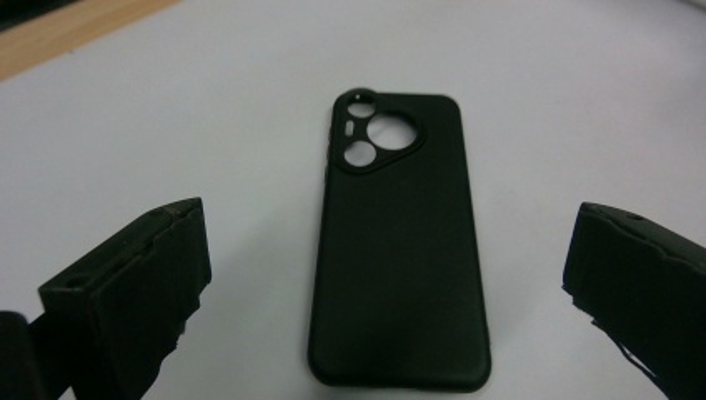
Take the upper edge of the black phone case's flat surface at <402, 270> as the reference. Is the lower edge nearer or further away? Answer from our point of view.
Nearer

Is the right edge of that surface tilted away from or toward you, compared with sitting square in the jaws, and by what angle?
0 degrees

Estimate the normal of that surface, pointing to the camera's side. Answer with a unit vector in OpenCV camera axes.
[0.00, -0.49, -0.87]

